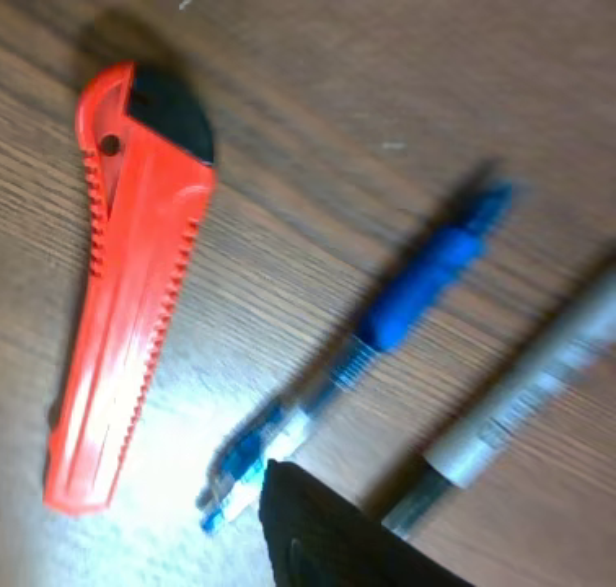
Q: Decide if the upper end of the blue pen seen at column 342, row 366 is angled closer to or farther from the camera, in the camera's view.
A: closer
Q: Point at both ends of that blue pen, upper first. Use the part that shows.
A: column 513, row 185 and column 195, row 520
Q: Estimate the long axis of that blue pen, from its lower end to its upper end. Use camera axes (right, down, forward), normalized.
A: (0.62, -0.77, -0.14)
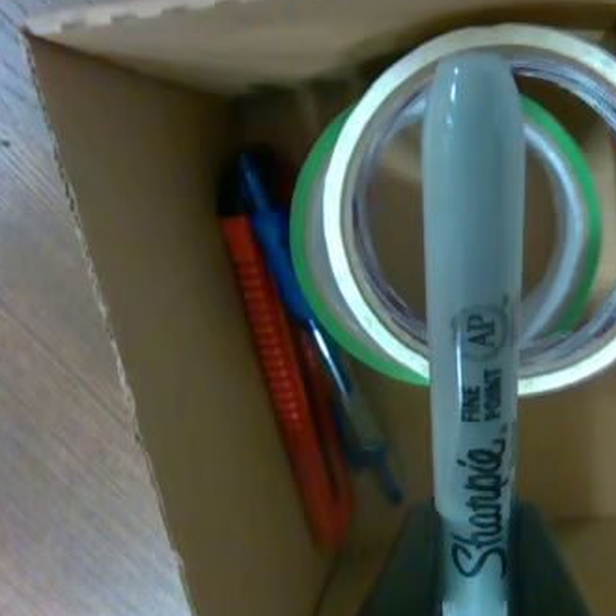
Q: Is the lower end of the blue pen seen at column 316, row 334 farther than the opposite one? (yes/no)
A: yes
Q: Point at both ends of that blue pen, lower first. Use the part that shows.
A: column 395, row 504 and column 234, row 157
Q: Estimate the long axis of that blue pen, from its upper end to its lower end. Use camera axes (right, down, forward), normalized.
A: (0.36, 0.82, 0.44)
